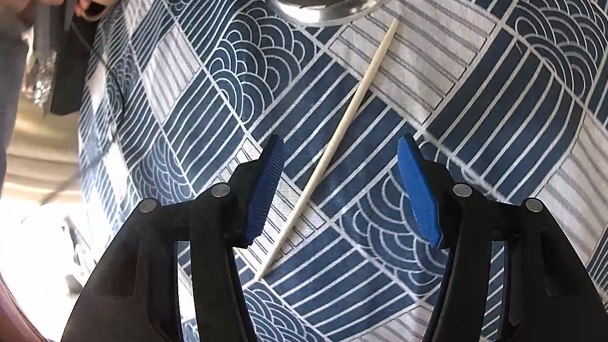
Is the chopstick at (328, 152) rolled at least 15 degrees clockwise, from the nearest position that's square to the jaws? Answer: Yes.
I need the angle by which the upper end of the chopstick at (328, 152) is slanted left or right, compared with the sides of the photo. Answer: 28 degrees right.
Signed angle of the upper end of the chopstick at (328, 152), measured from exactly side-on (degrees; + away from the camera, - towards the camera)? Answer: -16
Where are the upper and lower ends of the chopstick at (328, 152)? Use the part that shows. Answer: (396, 19) and (256, 280)
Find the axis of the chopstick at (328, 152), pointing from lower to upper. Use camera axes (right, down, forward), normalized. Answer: x=0.45, y=-0.84, z=-0.30
